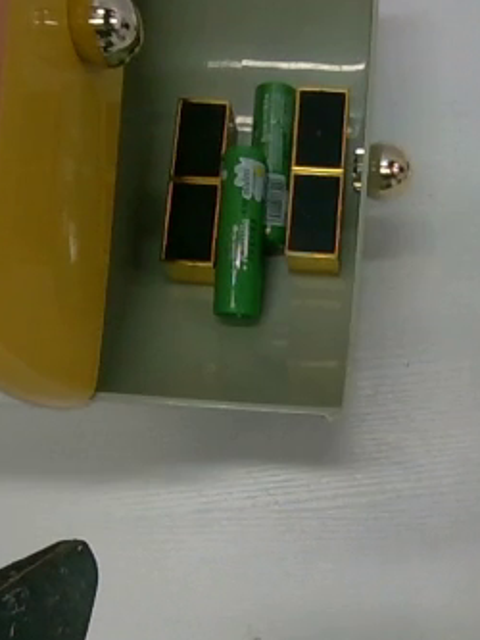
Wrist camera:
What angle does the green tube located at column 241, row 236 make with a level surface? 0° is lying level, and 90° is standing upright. 10 degrees
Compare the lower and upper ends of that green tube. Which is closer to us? the lower end
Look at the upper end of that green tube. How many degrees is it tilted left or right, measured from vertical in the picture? 3 degrees right
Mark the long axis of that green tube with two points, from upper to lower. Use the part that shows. column 246, row 145 and column 236, row 322
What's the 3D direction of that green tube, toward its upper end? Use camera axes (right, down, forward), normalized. (0.06, -0.99, 0.12)
